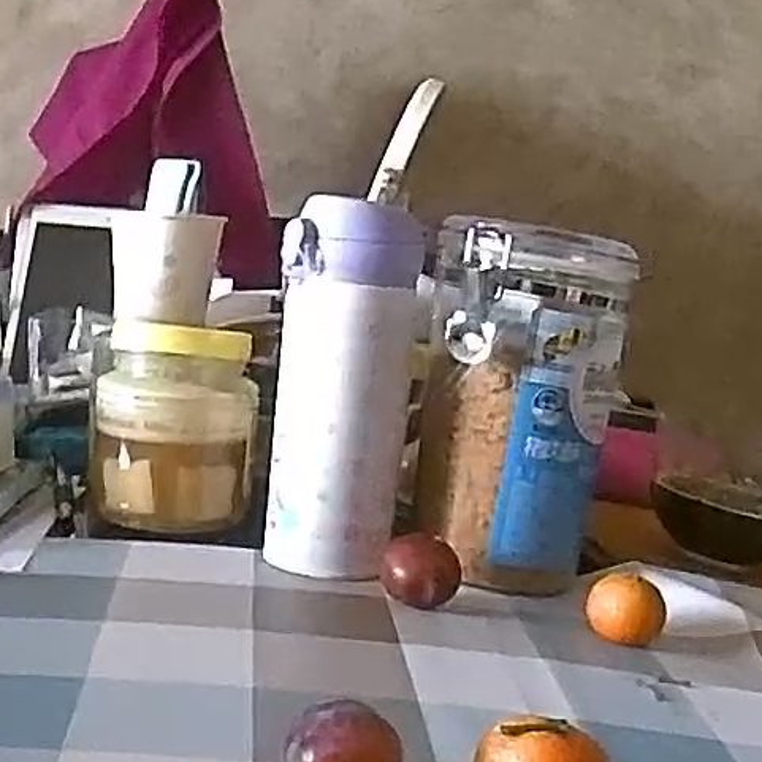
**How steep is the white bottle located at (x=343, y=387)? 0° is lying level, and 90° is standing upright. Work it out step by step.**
Ends: upper (x=358, y=198); lower (x=325, y=578)
Axis, lower to upper (right, down, forward): [0.10, -0.99, -0.10]
Up: [0.12, -0.98, -0.12]
Result: 88 degrees.

